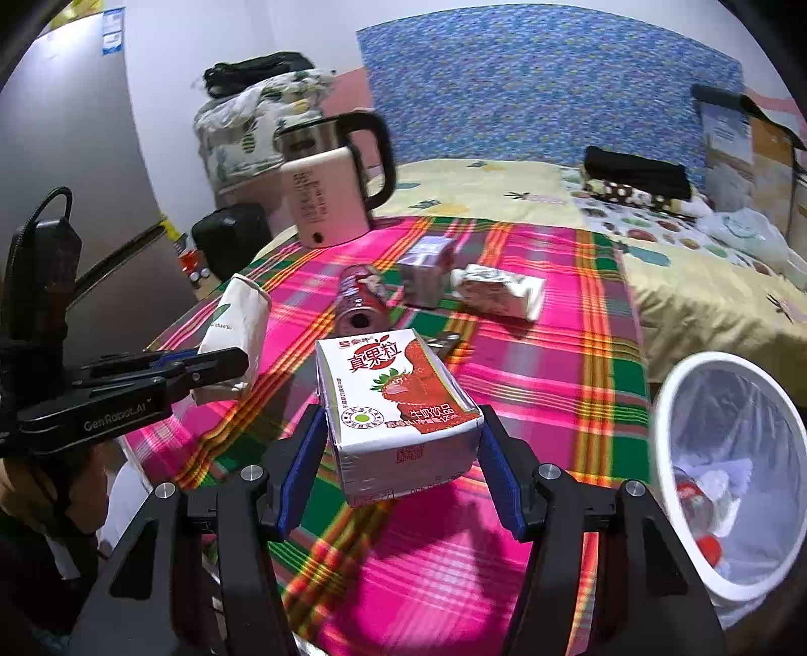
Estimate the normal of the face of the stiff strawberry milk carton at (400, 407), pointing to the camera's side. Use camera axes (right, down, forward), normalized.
(0.04, -0.89, -0.45)
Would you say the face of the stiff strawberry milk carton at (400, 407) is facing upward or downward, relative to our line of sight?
upward
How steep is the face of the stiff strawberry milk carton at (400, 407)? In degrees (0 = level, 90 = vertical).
14°
